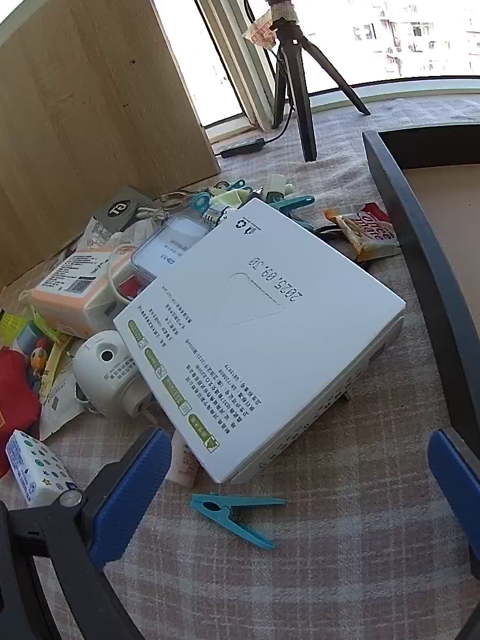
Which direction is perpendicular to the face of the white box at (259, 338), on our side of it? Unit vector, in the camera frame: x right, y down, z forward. (-0.35, -0.43, -0.83)
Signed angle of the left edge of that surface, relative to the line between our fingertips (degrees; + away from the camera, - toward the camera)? 11
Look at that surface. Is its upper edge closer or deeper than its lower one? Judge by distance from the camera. deeper
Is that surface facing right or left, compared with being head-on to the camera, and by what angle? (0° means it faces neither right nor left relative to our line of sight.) 19 degrees left
